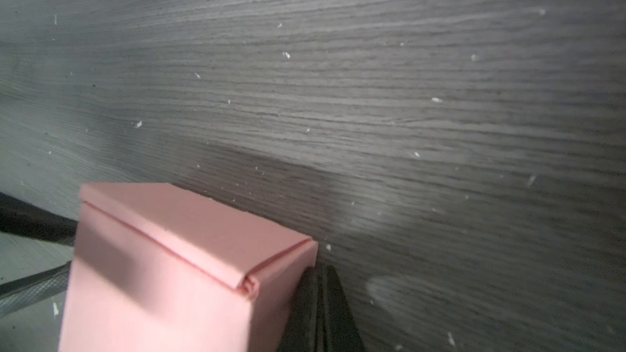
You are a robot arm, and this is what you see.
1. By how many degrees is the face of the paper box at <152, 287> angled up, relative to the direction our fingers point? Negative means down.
30
